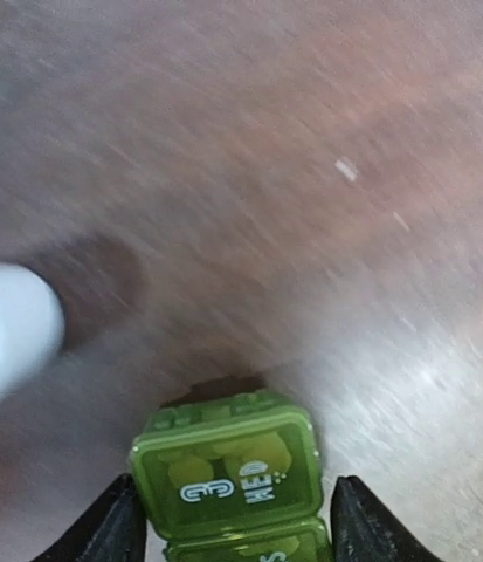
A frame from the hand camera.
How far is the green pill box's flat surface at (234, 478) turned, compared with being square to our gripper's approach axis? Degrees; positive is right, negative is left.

3

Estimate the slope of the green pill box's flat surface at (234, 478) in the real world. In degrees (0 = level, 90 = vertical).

6°

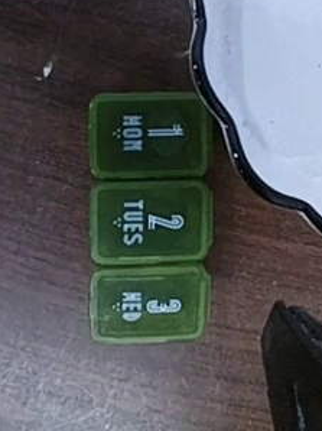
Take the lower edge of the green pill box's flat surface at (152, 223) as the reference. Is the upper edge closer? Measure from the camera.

yep

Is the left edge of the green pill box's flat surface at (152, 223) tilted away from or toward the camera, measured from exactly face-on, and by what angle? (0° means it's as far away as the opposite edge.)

toward by 5°

